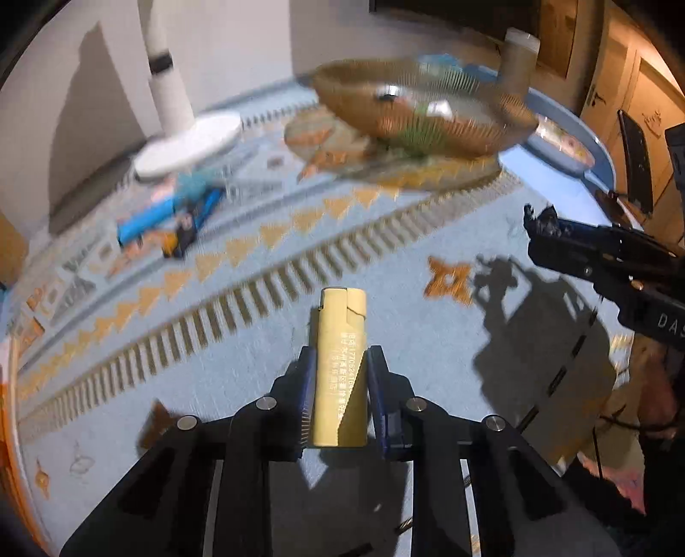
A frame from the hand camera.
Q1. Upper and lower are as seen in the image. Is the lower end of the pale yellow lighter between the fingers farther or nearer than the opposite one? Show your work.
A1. Ends: lower (340, 446); upper (342, 288)
Axis, upper to lower (right, down, forward): x=-0.01, y=0.85, z=-0.53
Result: nearer

